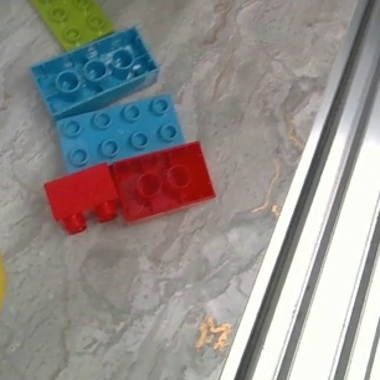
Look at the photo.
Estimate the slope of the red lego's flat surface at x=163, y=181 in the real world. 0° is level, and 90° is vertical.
2 degrees
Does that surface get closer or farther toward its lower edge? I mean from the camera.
closer
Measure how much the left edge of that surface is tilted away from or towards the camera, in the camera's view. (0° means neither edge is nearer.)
5 degrees towards
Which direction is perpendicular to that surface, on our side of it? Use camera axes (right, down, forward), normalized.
(0.13, -0.15, -0.98)
